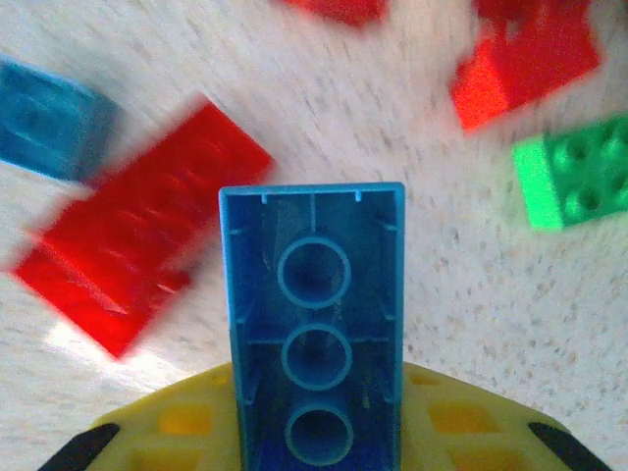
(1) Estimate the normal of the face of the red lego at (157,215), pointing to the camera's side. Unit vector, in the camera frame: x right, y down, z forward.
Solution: [0.25, -0.26, -0.93]
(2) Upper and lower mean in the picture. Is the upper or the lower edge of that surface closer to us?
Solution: lower
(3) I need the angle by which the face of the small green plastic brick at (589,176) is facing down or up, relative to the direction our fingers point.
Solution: 23° up
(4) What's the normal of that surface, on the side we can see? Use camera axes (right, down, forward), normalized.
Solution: [-0.05, 0.05, -1.00]
